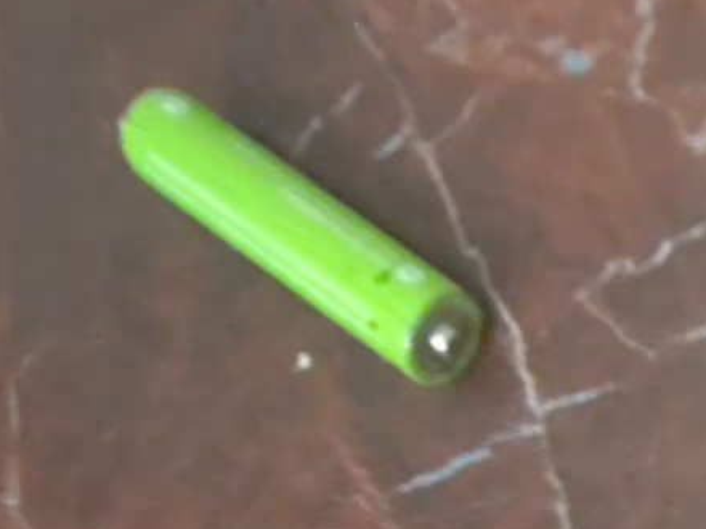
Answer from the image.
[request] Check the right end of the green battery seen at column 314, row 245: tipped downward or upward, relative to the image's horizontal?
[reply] downward
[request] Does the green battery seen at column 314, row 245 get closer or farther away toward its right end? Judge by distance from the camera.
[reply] closer
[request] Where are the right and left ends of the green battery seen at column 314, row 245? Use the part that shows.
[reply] column 473, row 358 and column 124, row 111
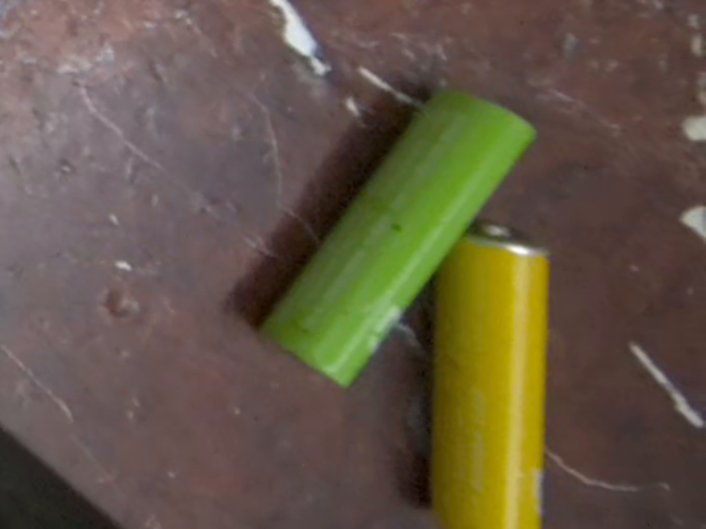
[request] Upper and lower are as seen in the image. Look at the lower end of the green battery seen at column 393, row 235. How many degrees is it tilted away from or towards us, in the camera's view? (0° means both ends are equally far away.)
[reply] towards us by 12 degrees
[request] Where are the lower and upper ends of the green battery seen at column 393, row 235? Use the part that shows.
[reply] column 301, row 359 and column 492, row 103
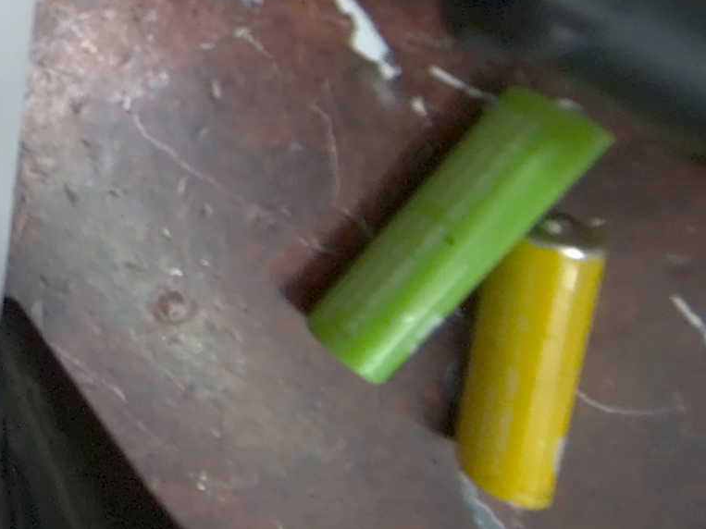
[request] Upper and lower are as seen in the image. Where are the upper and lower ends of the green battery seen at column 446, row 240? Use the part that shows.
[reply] column 560, row 105 and column 342, row 362
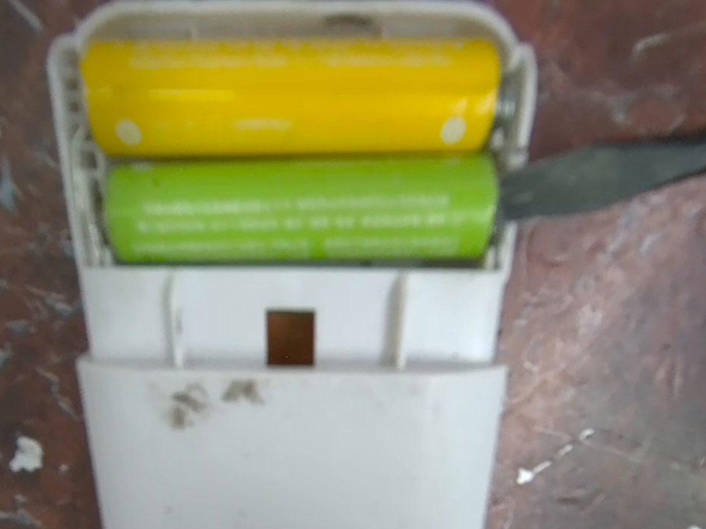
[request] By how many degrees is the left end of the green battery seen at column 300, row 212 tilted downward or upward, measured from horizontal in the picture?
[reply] 0 degrees
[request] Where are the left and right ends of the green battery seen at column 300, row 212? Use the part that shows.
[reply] column 103, row 212 and column 495, row 213
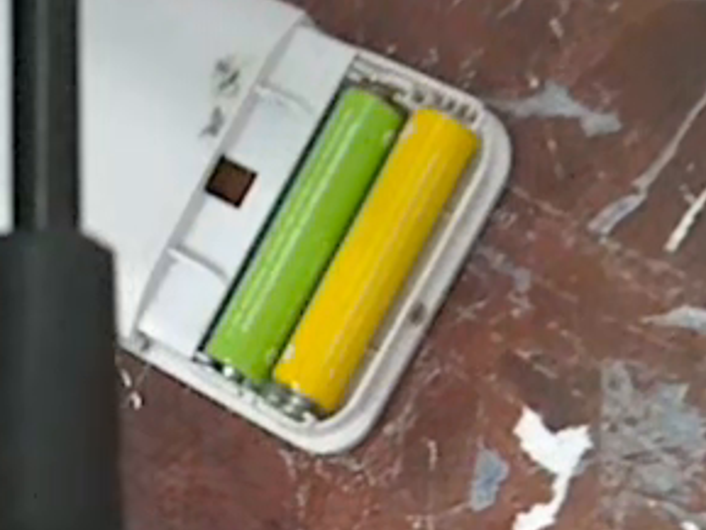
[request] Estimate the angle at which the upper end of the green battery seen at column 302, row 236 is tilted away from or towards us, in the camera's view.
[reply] away from us by 10 degrees
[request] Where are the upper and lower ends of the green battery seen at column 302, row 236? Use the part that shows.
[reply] column 376, row 93 and column 230, row 373
